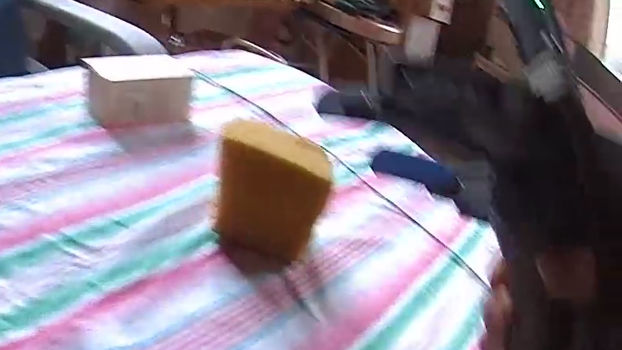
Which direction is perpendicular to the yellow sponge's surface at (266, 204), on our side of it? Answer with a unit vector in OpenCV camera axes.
(0.01, 0.41, -0.91)
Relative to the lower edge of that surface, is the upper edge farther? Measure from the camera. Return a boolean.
false
